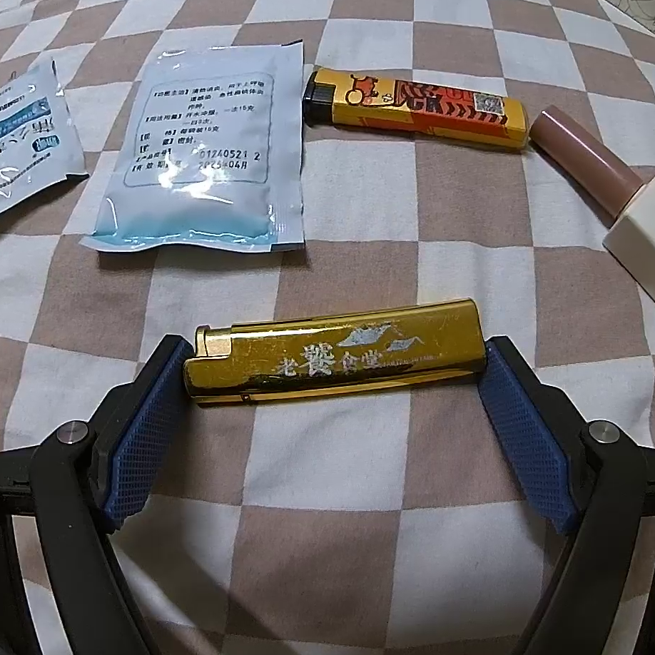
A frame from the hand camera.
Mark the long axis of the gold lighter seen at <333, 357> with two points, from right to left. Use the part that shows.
<482, 333> and <183, 371>

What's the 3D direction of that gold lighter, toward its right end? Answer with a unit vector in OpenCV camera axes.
x=0.99, y=-0.13, z=-0.01

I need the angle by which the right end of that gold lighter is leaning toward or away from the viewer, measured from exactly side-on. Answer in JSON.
{"direction": "none", "degrees": 0}

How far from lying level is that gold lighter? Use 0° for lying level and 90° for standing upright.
1 degree.

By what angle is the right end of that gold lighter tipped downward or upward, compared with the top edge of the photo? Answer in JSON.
{"direction": "up", "degrees": 7}

